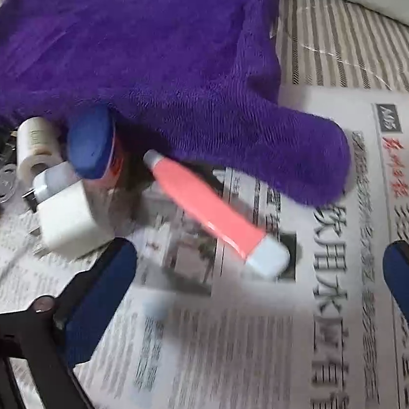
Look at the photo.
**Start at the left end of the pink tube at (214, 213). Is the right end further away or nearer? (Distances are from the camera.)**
nearer

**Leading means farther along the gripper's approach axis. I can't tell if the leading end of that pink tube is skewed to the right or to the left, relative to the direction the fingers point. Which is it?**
left

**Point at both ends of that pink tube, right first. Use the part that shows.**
(284, 271) and (147, 152)

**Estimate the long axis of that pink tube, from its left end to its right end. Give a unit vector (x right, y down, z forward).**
(0.70, 0.61, -0.38)

